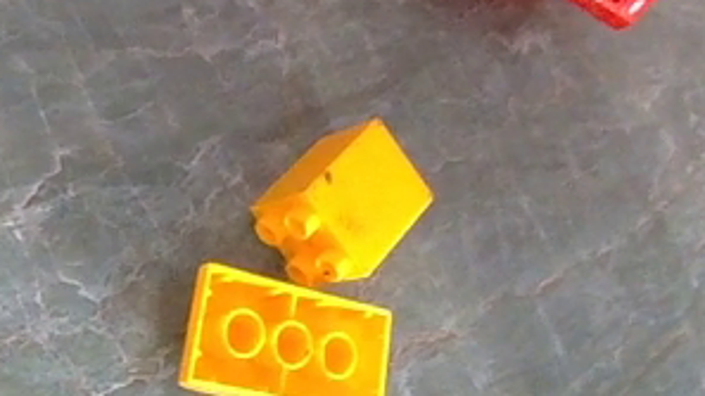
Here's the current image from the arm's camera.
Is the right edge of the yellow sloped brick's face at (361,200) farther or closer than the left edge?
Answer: Farther
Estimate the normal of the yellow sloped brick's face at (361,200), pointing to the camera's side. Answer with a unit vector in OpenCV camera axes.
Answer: (0.58, -0.17, -0.80)
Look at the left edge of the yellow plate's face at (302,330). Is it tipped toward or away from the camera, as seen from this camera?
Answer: Toward
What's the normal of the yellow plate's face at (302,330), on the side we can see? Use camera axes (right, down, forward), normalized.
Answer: (0.56, -0.20, -0.81)
